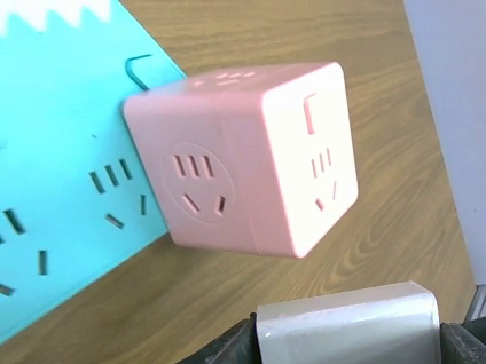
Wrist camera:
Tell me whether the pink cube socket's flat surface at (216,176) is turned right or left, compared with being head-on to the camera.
Left.
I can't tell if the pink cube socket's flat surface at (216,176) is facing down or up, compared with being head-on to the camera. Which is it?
Down.
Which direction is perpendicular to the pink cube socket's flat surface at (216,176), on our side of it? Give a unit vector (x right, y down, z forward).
(-0.56, 0.38, -0.74)
